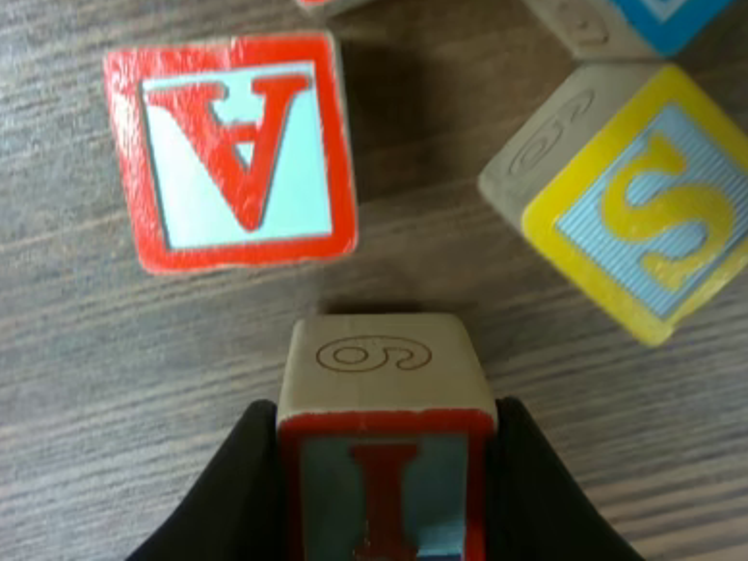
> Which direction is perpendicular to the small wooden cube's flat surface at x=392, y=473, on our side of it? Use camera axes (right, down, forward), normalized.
(0.01, 0.28, -0.96)
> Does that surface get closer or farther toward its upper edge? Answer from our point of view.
Closer
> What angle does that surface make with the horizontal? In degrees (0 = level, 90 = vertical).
4°
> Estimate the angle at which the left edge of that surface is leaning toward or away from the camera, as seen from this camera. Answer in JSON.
{"direction": "toward", "degrees": 3}
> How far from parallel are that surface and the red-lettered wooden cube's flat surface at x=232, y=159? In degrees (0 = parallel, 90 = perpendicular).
5°
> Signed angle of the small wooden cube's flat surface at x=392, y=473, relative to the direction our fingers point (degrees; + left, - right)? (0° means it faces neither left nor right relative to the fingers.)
-2
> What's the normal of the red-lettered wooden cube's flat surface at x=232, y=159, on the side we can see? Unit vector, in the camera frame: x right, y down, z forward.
(0.01, 0.36, -0.93)
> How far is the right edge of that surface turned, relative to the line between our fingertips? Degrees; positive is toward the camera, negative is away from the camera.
-2
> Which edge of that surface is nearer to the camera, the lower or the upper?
Upper
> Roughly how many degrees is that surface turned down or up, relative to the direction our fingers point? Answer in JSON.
{"direction": "up", "degrees": 11}
